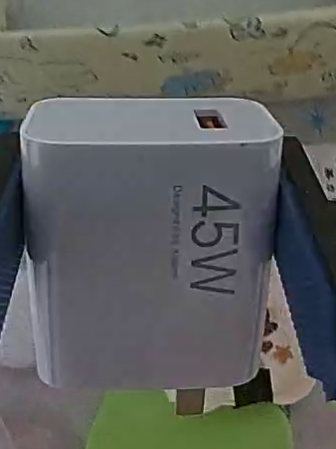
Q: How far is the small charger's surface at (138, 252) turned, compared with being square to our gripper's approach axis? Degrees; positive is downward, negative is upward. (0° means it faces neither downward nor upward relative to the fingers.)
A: -21
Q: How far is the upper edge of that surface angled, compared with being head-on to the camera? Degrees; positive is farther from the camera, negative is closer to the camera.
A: -19
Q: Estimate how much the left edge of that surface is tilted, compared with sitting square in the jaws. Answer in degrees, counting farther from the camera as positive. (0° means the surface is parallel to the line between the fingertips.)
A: 1
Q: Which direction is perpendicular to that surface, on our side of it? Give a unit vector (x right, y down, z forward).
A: (0.04, 0.29, -0.96)
